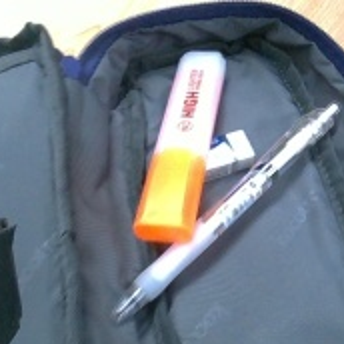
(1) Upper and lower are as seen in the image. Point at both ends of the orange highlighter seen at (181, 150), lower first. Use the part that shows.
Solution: (158, 244) and (206, 49)
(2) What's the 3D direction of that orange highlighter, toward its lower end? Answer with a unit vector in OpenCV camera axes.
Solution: x=-0.19, y=0.75, z=-0.63
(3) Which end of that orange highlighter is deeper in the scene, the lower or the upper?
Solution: The upper end.
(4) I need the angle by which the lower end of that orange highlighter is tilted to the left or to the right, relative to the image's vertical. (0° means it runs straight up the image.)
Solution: 14 degrees to the left.
